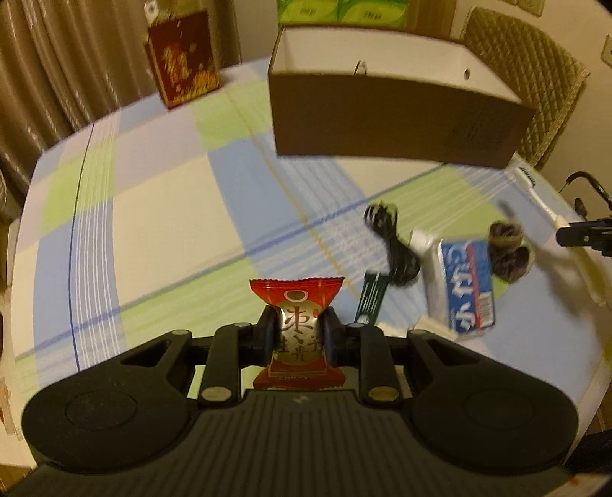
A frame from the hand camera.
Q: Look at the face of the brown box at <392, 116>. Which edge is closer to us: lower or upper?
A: upper
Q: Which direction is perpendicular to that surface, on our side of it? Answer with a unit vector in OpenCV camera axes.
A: x=0.00, y=0.87, z=-0.50
